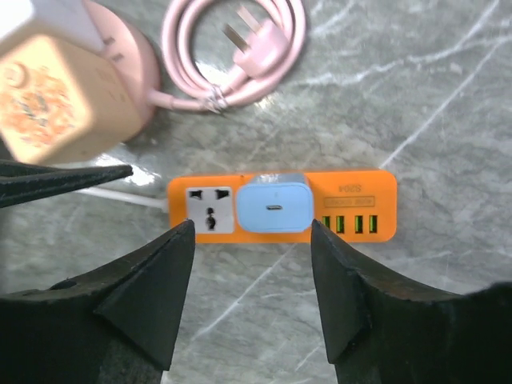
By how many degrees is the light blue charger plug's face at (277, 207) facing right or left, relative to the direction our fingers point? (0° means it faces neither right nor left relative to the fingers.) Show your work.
Normal (right, down, forward): (-0.14, 0.15, -0.98)
Fingers: (0.02, -0.77, 0.64)
Result: 9 degrees left.
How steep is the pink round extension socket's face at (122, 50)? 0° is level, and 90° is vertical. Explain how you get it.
Normal (right, down, forward): (-0.08, 0.11, -0.99)
Up: (-0.14, 0.15, -0.98)
Result: 5 degrees.
